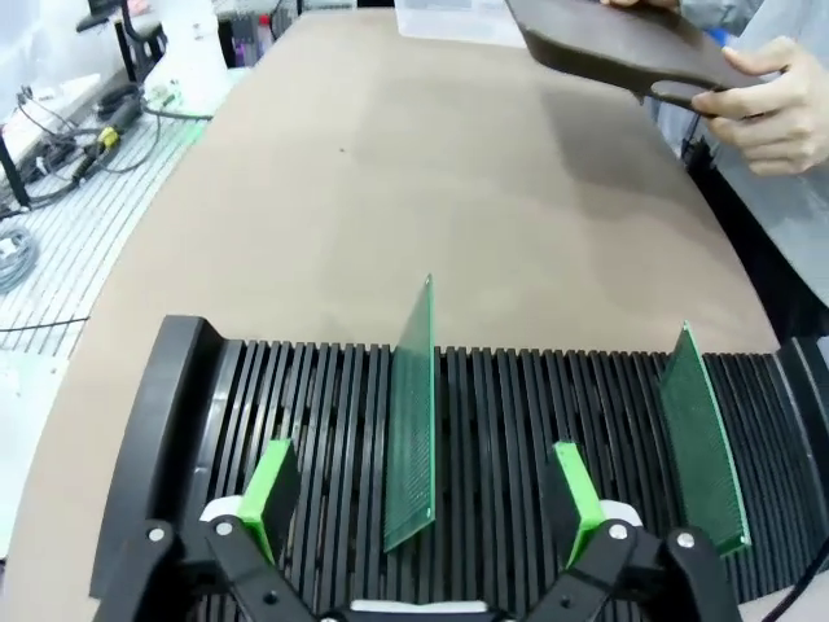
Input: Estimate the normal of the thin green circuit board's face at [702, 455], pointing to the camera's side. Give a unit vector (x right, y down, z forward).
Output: x=-0.97, y=0.12, z=0.20
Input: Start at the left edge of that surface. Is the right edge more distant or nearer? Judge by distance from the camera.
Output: nearer
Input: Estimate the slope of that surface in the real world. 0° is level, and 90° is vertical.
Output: 75°
